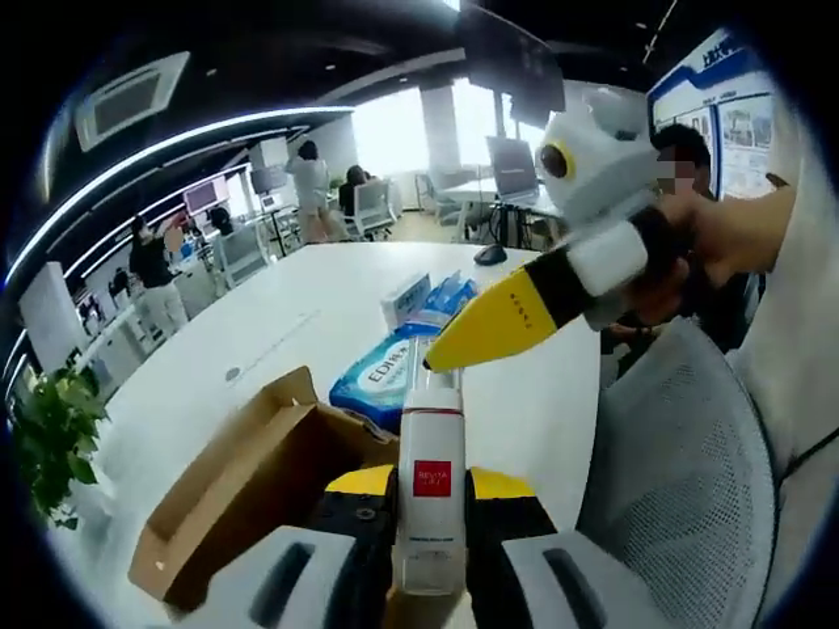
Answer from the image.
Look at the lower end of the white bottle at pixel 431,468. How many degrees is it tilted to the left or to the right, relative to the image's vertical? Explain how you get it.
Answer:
Ends: lower 429,594; upper 432,338
Result: left by 1°
